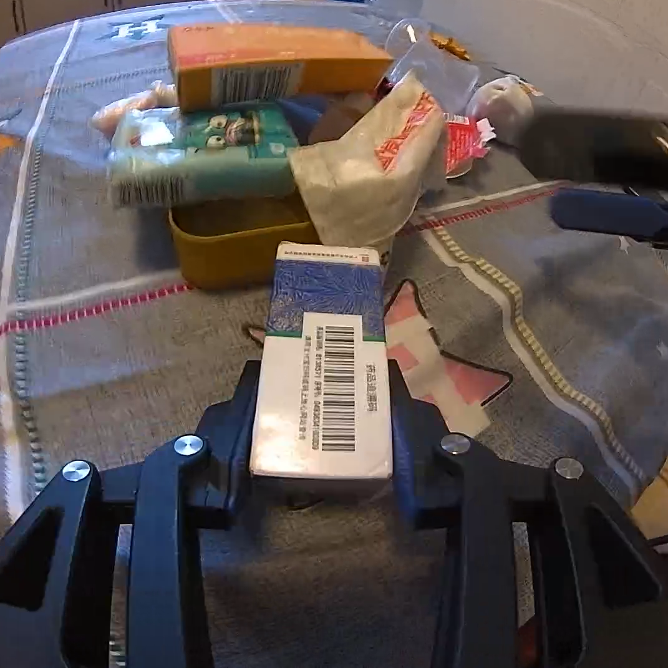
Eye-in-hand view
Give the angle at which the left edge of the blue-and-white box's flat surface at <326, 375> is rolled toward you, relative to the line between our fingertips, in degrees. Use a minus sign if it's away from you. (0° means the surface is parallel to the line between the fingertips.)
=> 3
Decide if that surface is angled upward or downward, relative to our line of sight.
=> up
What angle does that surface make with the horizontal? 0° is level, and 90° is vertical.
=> 5°
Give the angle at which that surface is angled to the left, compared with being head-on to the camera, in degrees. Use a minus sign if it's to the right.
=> -5
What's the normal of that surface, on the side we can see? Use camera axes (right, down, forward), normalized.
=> (0.09, -0.50, -0.86)
